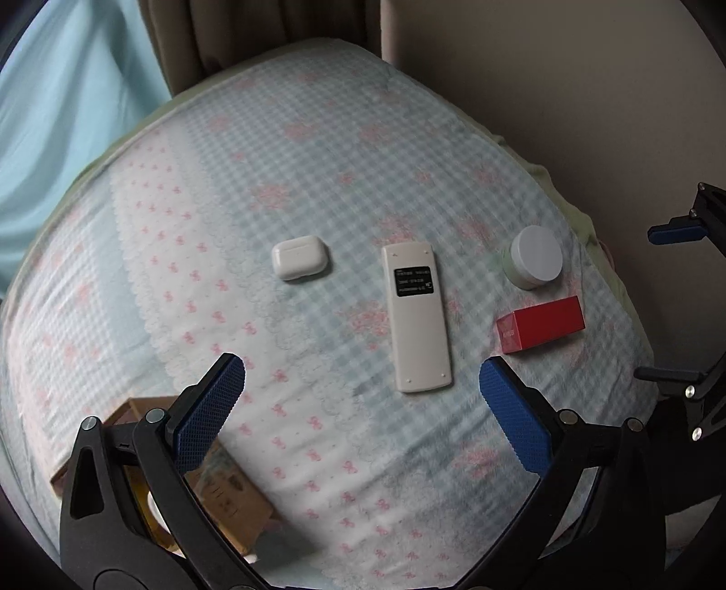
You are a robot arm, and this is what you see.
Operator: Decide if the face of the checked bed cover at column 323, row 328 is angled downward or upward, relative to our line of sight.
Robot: upward
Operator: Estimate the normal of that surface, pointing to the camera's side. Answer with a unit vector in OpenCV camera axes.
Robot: x=0.00, y=-0.27, z=-0.96
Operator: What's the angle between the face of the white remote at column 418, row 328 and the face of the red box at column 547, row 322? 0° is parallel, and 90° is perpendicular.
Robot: 2°
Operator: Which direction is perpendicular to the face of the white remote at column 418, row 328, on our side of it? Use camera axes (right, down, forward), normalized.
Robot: x=-0.02, y=-0.24, z=-0.97
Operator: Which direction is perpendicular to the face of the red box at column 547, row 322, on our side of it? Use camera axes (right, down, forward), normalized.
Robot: x=0.01, y=-0.22, z=-0.98
